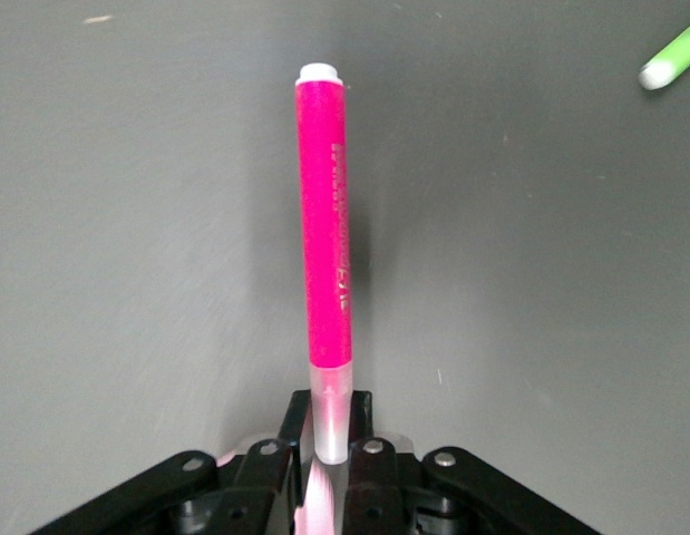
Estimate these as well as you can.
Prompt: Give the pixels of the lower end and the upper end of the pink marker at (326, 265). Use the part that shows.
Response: (335, 464) and (317, 64)

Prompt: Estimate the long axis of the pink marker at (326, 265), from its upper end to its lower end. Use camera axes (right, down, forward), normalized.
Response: [0.04, 0.99, 0.17]

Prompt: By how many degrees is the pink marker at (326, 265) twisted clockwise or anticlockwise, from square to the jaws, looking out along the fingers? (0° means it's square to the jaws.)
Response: Anticlockwise by 1°

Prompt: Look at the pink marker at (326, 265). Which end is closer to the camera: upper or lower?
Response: Upper

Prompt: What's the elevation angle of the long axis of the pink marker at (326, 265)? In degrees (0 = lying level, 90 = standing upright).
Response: 2°

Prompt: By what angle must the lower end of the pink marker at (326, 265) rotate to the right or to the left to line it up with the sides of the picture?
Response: Turn it left by 3°

